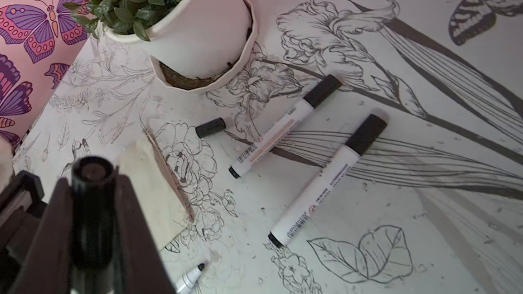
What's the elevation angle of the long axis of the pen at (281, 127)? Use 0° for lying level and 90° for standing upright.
2°.
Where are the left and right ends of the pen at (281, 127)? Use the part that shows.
(231, 173) and (336, 78)
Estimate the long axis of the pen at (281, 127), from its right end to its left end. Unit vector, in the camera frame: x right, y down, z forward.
x=-0.73, y=0.68, z=0.07
